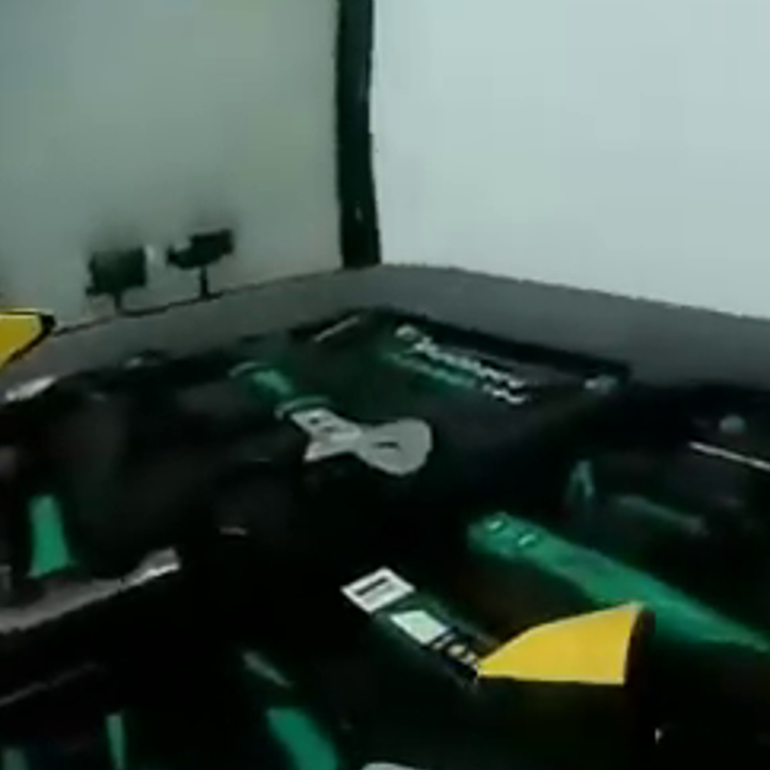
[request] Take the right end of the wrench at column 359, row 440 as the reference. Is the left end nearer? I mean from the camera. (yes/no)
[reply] No
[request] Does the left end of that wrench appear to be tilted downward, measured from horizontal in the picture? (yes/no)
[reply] No
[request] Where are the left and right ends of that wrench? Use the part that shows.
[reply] column 289, row 428 and column 430, row 452
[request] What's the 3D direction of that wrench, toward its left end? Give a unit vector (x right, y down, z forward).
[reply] x=-0.77, y=-0.07, z=0.63
